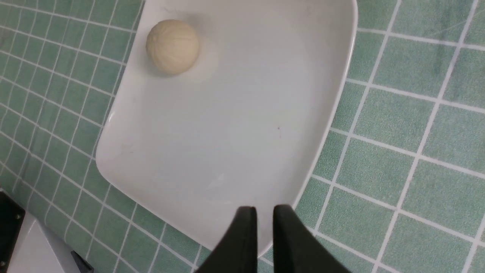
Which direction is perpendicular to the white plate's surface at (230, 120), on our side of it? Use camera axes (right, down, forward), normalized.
(-0.53, -0.14, -0.84)

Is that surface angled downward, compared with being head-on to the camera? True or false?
false

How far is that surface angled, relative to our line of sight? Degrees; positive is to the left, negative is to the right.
35

